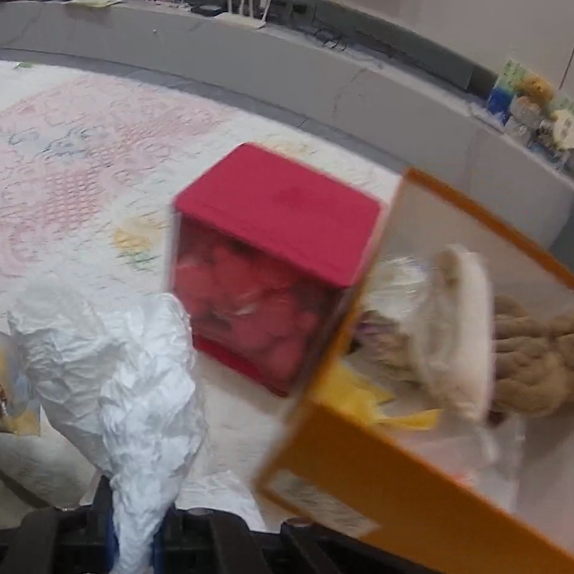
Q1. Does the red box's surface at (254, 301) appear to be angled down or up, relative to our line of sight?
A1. Down.

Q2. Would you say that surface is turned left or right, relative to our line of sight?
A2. Left.

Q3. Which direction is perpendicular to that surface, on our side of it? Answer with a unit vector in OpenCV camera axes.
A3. (-0.35, 0.52, -0.78)

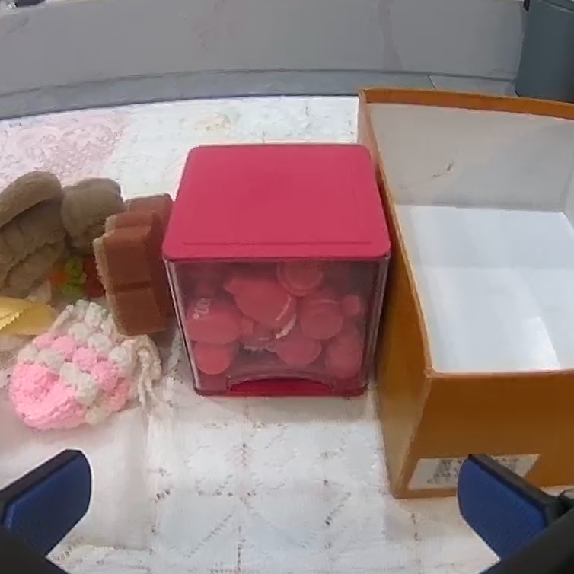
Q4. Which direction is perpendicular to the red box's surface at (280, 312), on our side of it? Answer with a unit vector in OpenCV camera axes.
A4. (-0.03, 0.64, -0.77)

